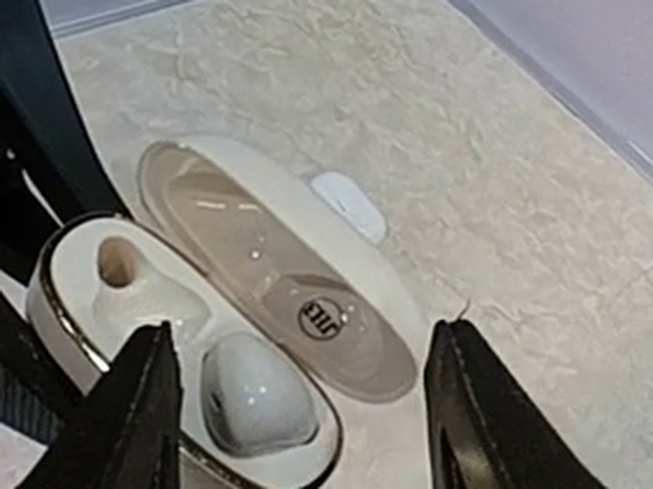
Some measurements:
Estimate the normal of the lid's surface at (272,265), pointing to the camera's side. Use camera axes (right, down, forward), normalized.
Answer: x=-0.48, y=0.52, z=-0.71
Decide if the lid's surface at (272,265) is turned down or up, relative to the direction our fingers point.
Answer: up
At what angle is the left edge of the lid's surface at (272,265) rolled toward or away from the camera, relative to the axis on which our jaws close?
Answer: 31 degrees away
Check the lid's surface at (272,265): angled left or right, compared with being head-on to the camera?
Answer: left
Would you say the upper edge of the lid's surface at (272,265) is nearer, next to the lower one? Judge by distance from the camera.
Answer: yes
